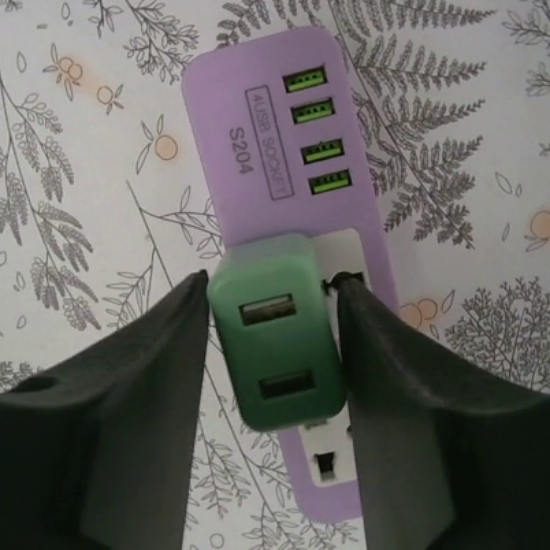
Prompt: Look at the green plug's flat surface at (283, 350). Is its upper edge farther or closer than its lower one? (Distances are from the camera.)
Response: Closer.

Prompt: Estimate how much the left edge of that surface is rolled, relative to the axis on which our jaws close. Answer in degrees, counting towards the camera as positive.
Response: 1

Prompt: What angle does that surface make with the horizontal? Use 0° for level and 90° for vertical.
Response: 4°.

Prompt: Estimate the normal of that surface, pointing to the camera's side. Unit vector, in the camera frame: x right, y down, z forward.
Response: [0.00, 0.18, -0.98]

